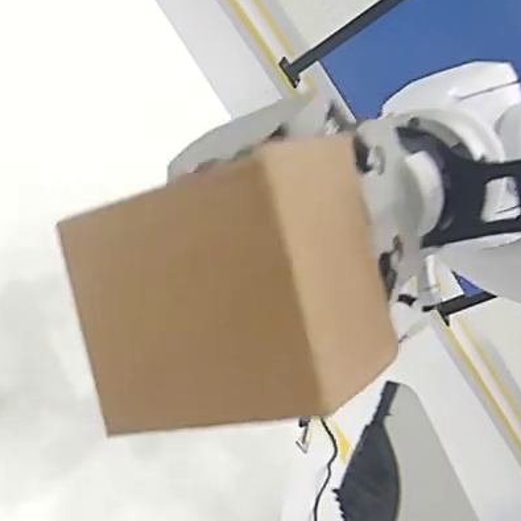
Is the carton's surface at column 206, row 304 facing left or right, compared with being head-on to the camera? left
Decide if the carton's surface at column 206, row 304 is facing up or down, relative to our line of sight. down
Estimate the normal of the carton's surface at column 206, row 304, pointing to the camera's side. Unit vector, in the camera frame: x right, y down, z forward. x=-0.33, y=0.18, z=-0.93
